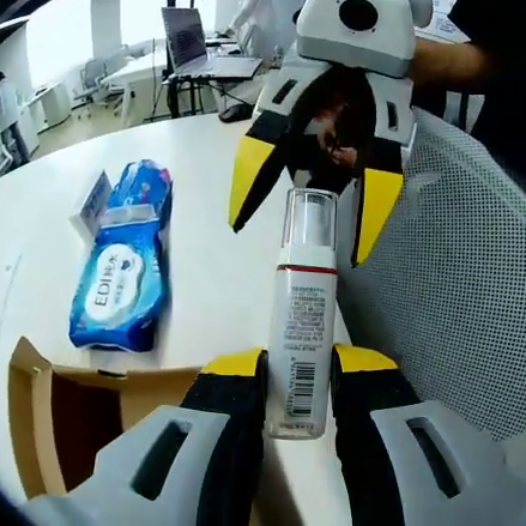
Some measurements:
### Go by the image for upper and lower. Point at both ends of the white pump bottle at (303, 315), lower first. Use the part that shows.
(291, 440) and (313, 189)

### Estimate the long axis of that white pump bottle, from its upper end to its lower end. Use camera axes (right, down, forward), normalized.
(-0.13, 0.96, -0.24)

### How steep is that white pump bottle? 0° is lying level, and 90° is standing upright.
21 deg

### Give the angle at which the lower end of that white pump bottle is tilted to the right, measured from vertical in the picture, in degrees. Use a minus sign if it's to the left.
-5

